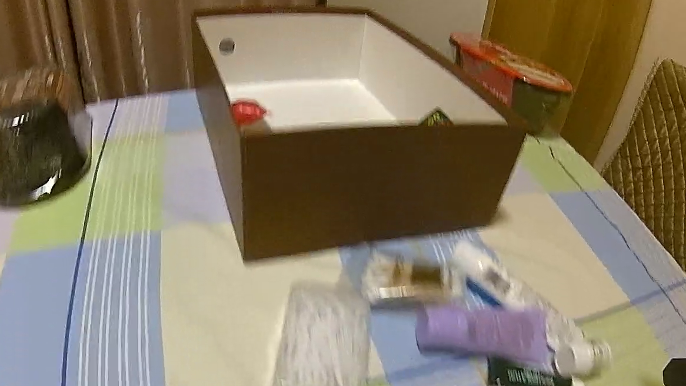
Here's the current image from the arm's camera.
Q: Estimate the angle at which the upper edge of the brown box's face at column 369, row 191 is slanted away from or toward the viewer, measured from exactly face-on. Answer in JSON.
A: {"direction": "toward", "degrees": 41}
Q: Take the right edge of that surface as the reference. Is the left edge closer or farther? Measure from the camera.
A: closer
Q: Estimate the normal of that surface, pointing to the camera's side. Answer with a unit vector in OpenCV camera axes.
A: [0.35, 0.61, -0.71]
